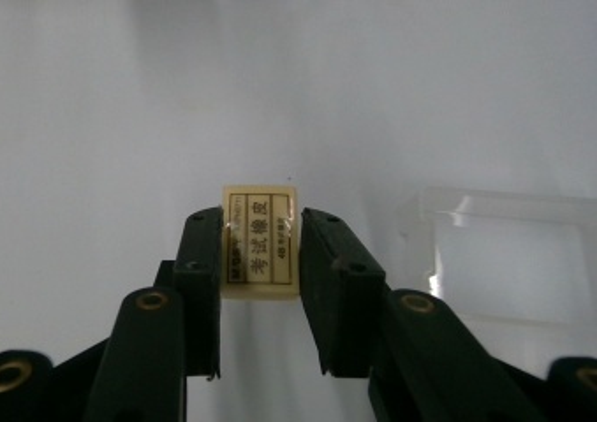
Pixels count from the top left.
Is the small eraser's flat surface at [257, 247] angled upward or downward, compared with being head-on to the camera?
upward
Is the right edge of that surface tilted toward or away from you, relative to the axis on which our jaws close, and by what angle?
toward me by 4 deg
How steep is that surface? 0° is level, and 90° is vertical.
4 deg
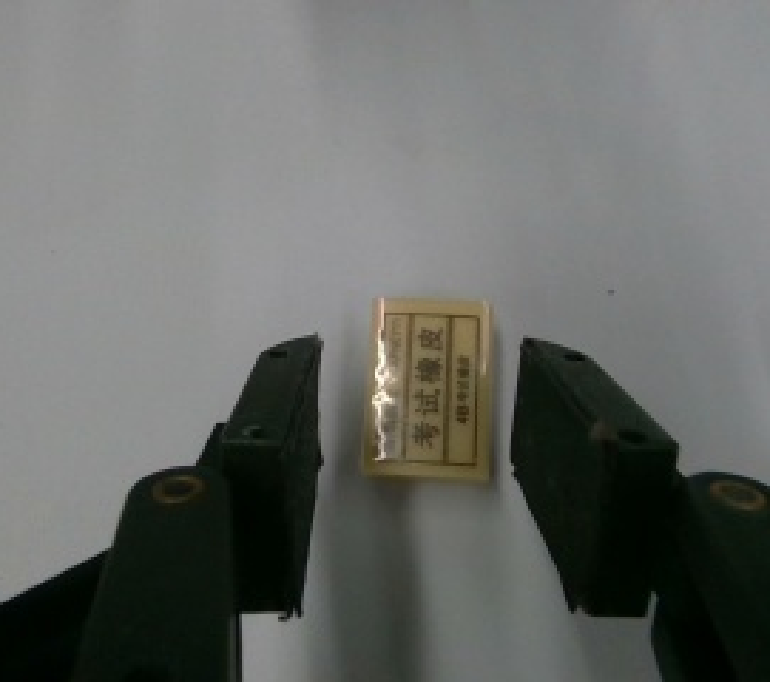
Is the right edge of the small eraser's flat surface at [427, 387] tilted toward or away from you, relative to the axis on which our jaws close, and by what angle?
toward me by 6 deg
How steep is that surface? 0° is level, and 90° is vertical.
2 deg
